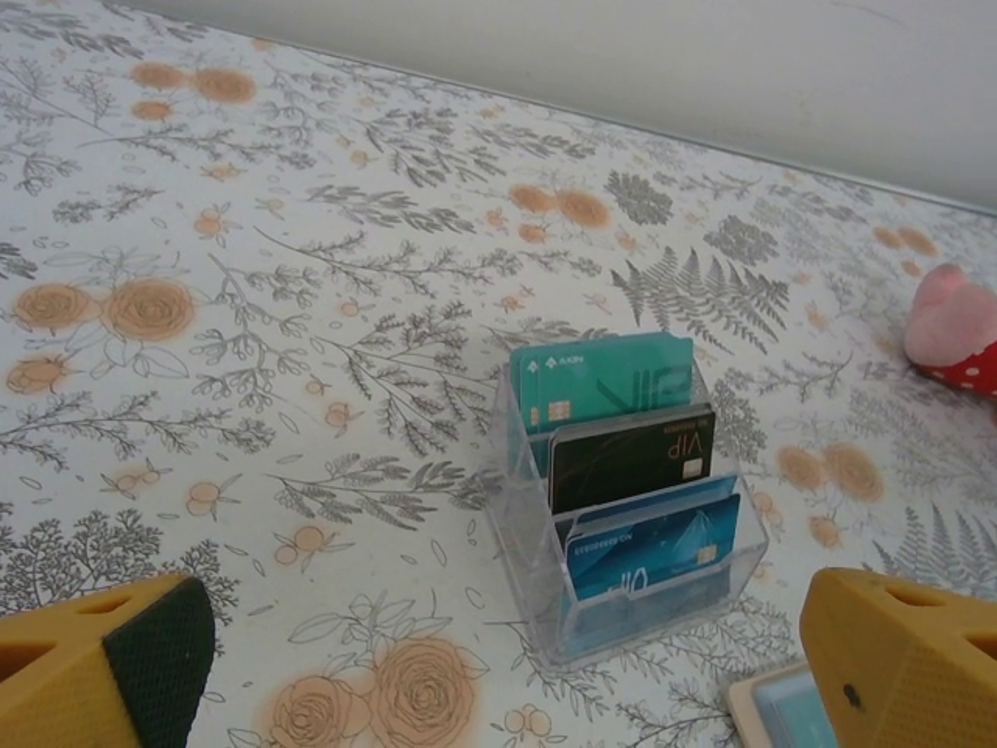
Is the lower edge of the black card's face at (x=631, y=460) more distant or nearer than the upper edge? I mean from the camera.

more distant

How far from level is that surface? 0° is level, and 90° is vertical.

47°

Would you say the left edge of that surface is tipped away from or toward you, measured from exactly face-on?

toward

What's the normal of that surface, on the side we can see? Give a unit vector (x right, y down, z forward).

(0.44, 0.21, -0.87)

